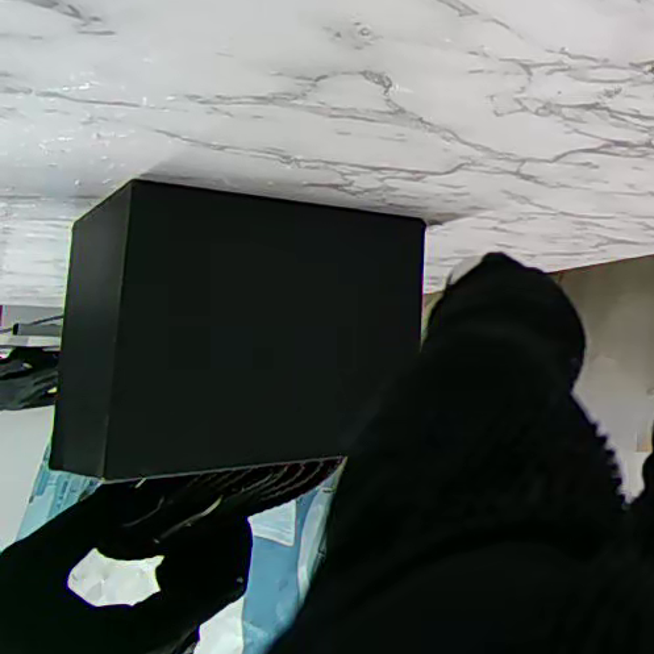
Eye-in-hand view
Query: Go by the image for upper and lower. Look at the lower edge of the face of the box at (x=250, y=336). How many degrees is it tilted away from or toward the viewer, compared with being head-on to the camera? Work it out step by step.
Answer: Normal (right, down, forward): [0.34, -0.03, -0.94]
Result: toward by 1°
